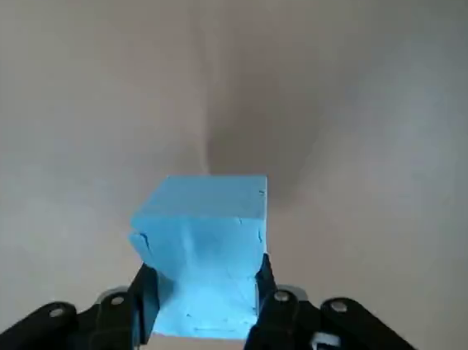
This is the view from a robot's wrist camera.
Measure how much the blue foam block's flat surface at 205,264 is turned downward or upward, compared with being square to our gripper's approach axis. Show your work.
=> Normal (right, down, forward): (-0.04, 0.40, -0.91)
Fingers: (-0.02, -0.18, 0.98)
Result: 13° down
